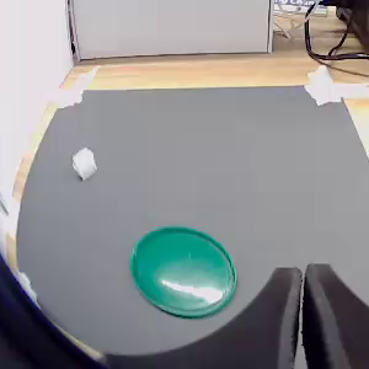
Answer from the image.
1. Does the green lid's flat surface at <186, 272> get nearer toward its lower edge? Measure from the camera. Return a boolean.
true
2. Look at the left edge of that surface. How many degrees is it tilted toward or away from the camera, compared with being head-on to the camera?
away from the camera by 13°
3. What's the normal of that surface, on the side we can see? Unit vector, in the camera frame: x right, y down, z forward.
(-0.16, -0.67, -0.73)
